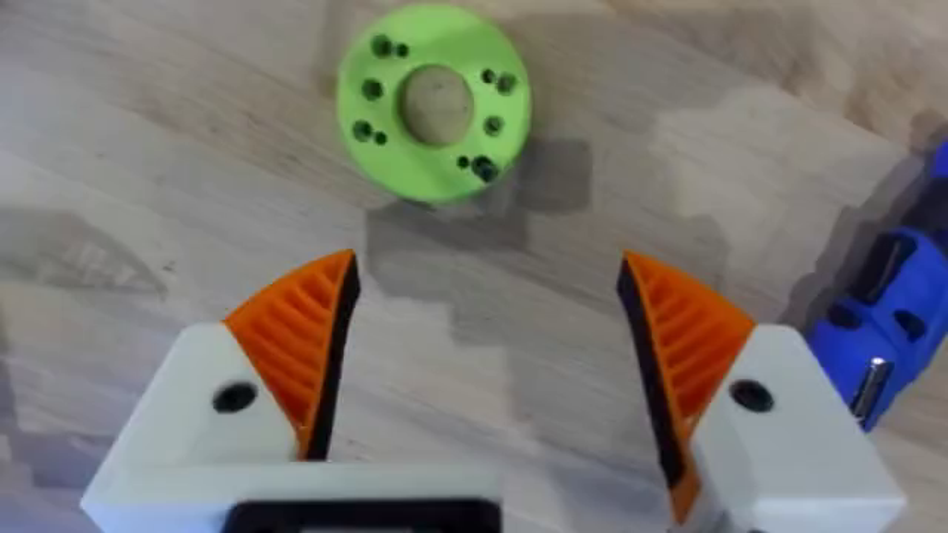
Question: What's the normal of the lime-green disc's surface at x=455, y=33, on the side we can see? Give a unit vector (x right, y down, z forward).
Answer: [-0.03, 0.28, -0.96]

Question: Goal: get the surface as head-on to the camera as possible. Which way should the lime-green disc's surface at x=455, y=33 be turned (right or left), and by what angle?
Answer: turn it right by 4 degrees

